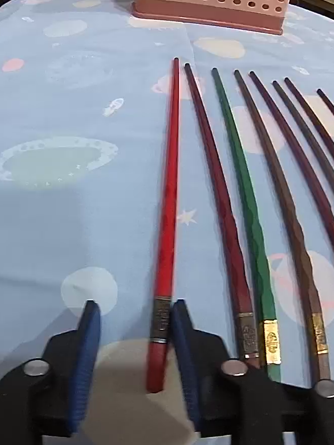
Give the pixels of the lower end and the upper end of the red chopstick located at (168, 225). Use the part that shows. (153, 392) and (176, 58)
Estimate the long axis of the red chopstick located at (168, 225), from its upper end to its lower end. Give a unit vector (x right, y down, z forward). (-0.06, 0.85, -0.53)
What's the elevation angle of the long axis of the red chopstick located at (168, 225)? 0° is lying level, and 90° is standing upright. 0 degrees
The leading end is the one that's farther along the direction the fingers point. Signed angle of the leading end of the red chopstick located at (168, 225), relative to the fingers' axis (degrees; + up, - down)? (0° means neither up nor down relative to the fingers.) 44
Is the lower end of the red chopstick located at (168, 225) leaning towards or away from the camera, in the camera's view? Towards
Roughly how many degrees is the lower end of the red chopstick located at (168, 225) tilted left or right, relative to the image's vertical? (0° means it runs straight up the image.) Left by 4 degrees
